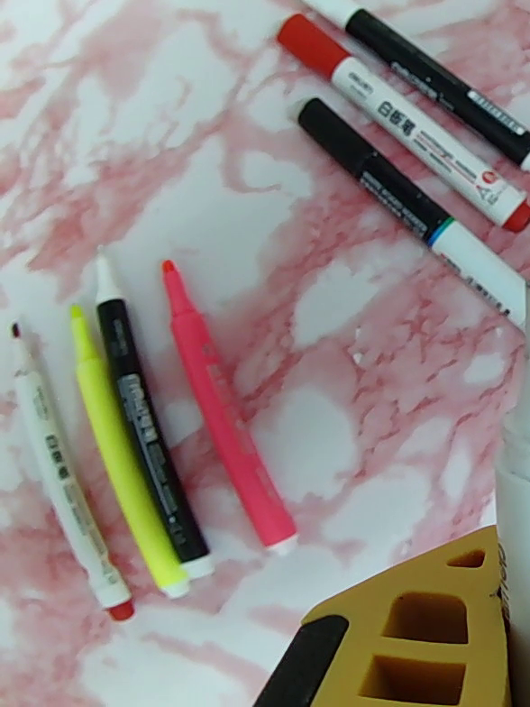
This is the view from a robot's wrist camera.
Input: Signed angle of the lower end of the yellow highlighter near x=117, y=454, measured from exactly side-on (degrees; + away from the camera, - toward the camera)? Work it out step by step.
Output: Ends: lower x=180, y=596; upper x=74, y=305
Axis, upper to lower (right, down, forward): [0.34, 0.92, -0.19]
Result: -7
